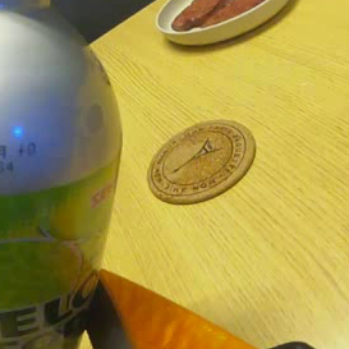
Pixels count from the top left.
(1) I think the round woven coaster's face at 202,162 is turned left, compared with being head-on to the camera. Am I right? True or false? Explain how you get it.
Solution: Normal (right, down, forward): [-0.42, -0.61, -0.68]
Result: True
